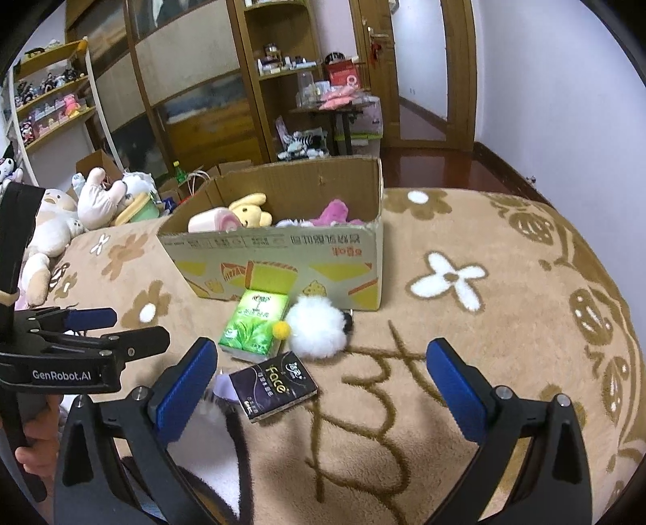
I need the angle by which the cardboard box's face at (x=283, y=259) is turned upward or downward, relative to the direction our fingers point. 33 deg down
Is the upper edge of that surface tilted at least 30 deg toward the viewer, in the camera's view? yes
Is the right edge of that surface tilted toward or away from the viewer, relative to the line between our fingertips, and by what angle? 10 deg toward
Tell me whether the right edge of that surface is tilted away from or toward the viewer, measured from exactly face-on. toward
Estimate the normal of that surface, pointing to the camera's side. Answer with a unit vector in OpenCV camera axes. (-0.18, 0.71, -0.68)
